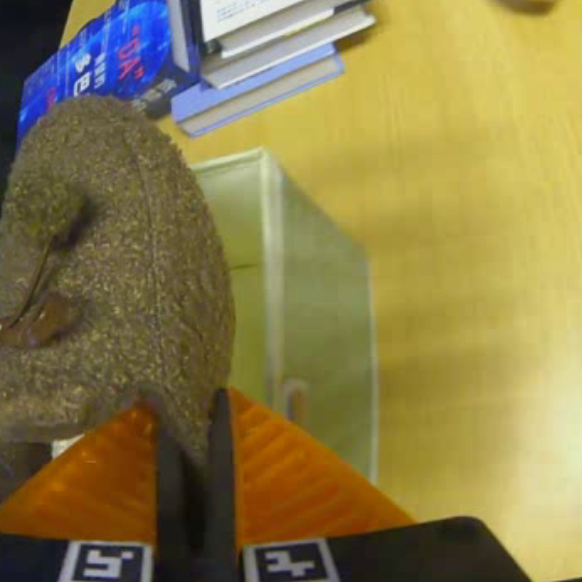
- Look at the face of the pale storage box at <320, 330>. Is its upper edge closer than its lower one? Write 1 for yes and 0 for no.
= 0
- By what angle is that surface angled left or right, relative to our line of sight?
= 73 degrees right.
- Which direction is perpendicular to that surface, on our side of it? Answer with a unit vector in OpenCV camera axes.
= [0.93, -0.11, -0.34]
